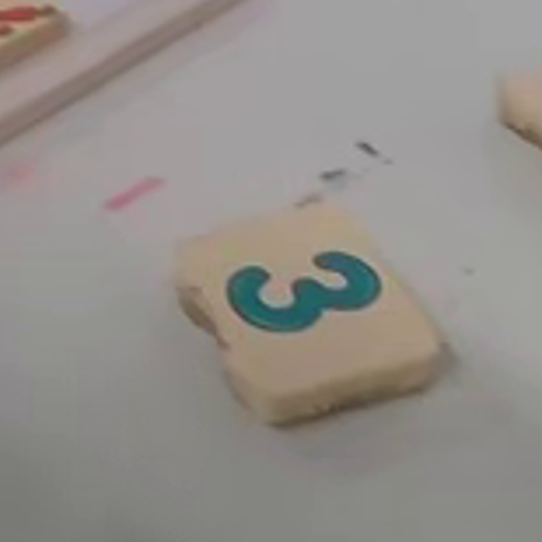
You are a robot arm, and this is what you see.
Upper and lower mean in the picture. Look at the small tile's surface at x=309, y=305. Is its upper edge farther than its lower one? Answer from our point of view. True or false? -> true
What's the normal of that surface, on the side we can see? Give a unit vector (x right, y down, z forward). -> [0.03, -0.80, -0.61]
